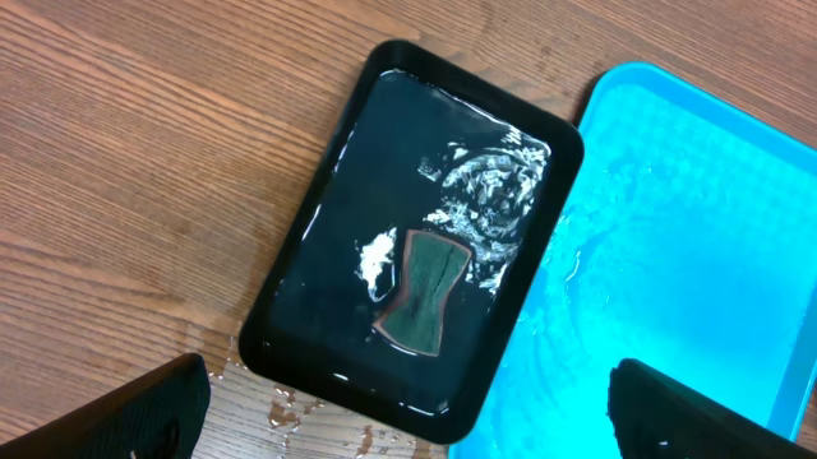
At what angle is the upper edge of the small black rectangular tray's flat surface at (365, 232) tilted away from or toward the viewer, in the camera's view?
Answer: 1 deg away
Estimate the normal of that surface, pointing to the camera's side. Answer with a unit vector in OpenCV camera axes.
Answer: [0.13, -0.02, -0.99]
